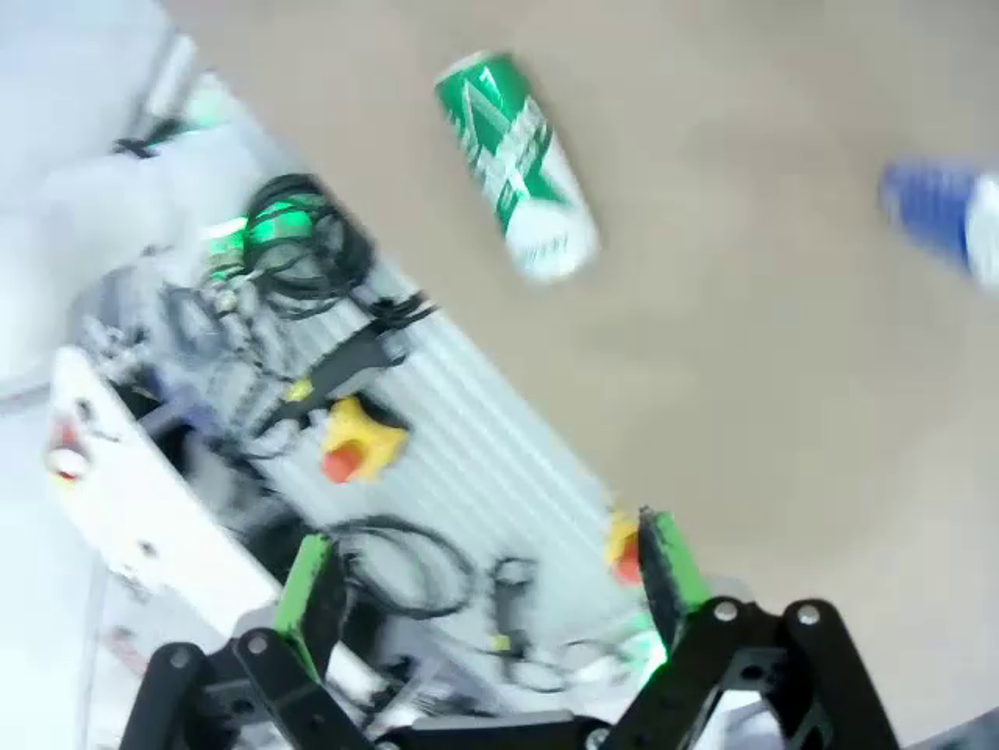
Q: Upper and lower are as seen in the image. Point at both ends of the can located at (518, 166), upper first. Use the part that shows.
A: (463, 58) and (569, 274)
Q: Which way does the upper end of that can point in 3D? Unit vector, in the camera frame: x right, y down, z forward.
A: [-0.43, -0.87, -0.24]
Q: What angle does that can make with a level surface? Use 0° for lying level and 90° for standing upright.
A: 0°
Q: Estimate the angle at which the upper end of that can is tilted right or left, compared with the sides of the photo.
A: left by 26°
